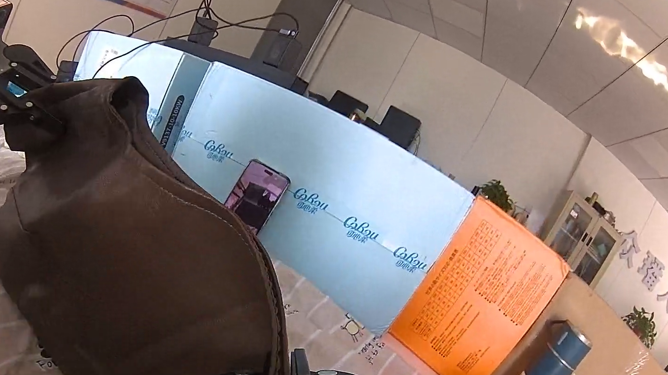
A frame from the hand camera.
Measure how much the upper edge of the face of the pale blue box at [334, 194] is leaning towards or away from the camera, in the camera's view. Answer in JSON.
{"direction": "towards", "degrees": 4}

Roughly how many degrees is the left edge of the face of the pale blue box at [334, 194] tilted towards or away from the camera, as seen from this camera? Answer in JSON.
{"direction": "away", "degrees": 9}

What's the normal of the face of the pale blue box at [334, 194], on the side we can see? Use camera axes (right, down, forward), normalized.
[-0.15, 0.05, -0.99]

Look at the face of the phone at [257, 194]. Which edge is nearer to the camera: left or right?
right

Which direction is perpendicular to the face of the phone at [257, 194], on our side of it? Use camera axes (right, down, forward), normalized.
[-0.13, -0.20, -0.97]

